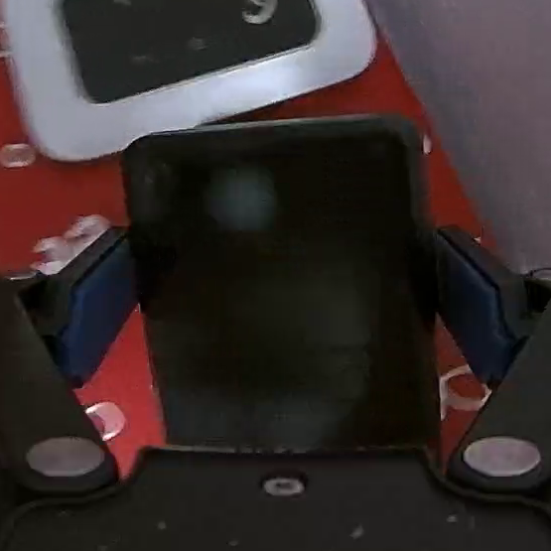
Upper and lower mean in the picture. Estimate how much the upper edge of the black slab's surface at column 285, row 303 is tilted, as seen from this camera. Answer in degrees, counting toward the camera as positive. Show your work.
Normal (right, down, forward): (-0.06, 0.17, -0.98)
Result: 12
